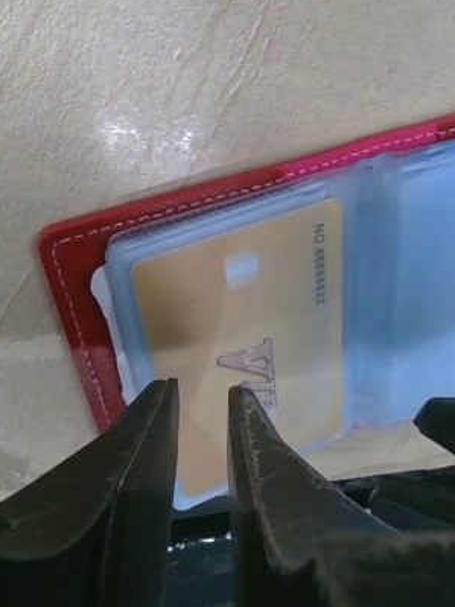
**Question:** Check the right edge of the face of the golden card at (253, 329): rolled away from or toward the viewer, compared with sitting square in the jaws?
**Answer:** Away

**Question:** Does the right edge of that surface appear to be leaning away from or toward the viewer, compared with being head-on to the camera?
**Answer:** Away

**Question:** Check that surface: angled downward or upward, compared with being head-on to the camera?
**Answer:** Down

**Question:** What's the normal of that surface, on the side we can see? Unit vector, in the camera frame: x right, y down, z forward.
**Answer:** [0.37, 0.52, -0.77]

